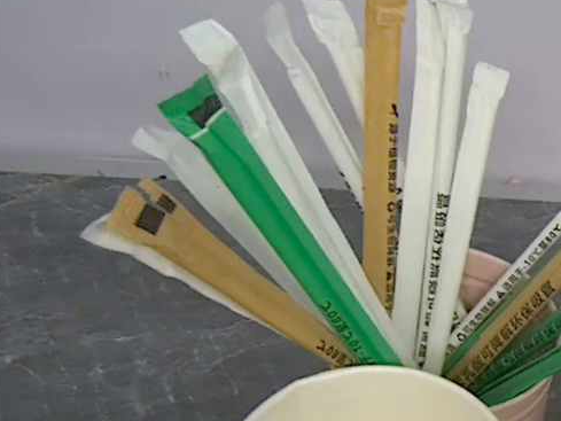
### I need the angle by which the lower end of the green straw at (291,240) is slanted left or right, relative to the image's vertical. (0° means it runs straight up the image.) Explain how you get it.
Ends: lower (384,370); upper (182,87)
Result: 35° right

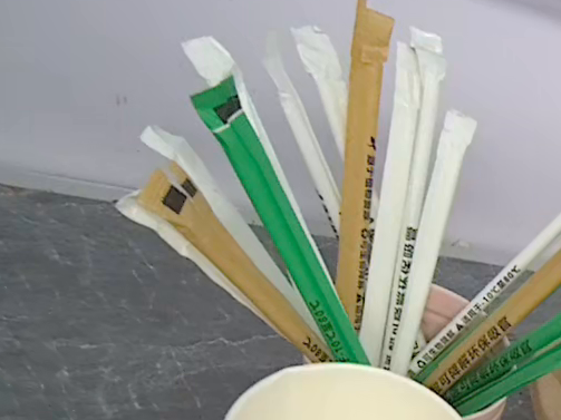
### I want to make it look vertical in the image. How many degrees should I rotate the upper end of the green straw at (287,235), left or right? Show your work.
Ends: upper (207,81); lower (355,365)
Result: turn it 28° right

